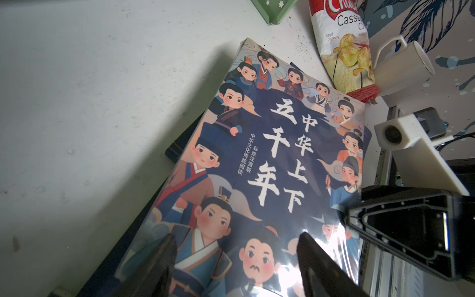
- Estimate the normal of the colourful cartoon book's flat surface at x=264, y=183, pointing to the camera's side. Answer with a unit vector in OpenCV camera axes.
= [0.34, -0.34, -0.88]
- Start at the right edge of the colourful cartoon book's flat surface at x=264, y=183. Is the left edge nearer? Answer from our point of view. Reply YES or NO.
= YES
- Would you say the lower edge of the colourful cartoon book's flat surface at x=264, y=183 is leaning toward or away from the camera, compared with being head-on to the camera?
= toward
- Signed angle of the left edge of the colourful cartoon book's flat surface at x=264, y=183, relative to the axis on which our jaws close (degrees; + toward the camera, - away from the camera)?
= 19
